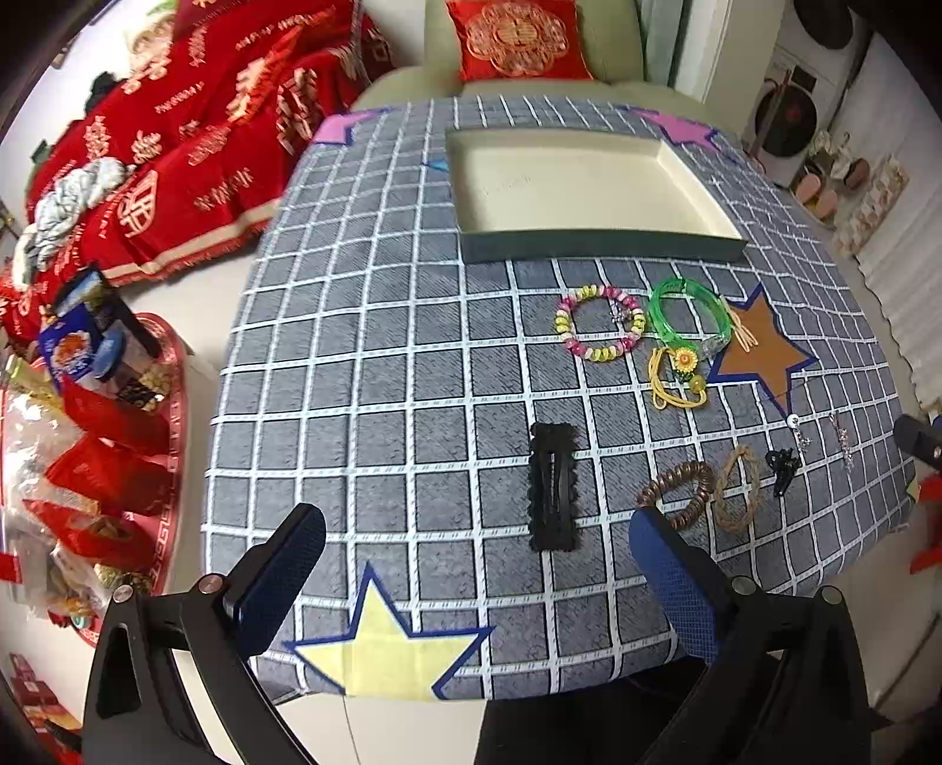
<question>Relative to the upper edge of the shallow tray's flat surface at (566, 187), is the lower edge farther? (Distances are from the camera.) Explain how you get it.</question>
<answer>Normal (right, down, forward): (-0.04, -0.43, -0.90)
Result: no</answer>
